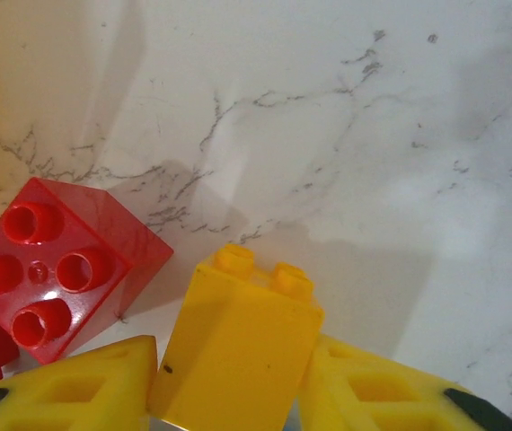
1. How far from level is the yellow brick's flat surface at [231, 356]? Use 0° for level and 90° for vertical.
1 degree
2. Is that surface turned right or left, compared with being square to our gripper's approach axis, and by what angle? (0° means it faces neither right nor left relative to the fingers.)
5 degrees left
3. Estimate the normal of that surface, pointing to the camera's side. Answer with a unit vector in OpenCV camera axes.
[0.00, -0.01, -1.00]
